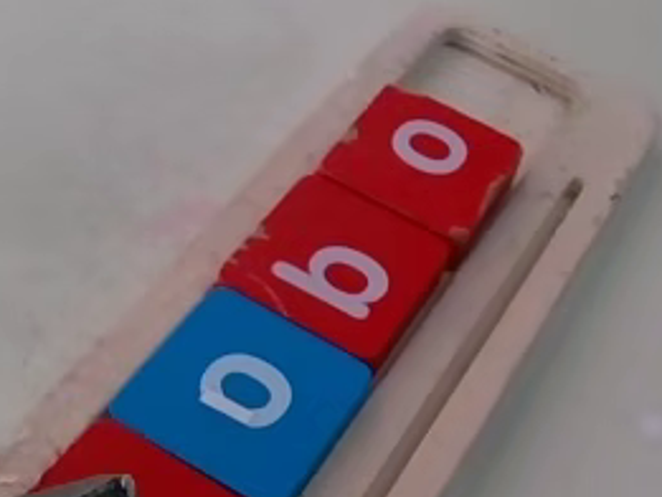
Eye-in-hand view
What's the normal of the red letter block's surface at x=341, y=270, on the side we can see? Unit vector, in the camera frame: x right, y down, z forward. x=0.14, y=-0.66, z=-0.74
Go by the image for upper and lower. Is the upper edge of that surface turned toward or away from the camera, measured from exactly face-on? away
